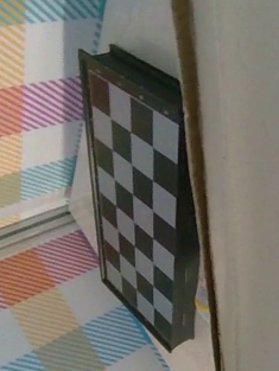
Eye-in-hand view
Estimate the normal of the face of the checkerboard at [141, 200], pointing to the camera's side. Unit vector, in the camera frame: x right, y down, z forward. [-0.82, 0.31, -0.47]
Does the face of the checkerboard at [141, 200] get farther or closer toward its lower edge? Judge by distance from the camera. farther
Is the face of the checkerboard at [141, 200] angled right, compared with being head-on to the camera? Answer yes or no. no
